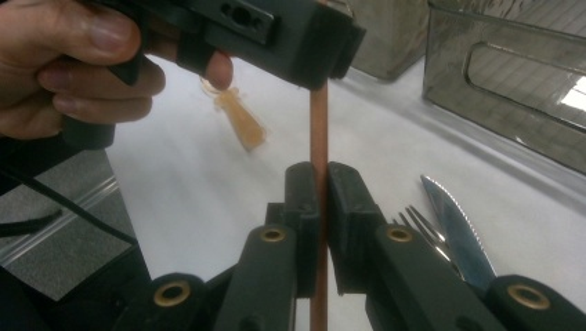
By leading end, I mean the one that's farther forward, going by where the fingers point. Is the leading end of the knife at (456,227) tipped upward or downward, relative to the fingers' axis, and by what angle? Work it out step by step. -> Ends: upper (427,173); lower (489,290)
Axis, lower to upper (right, down, forward): x=-0.13, y=-0.76, z=0.63
Fingers: x=-0.01, y=-0.31, z=0.95
Result: up by 32 deg
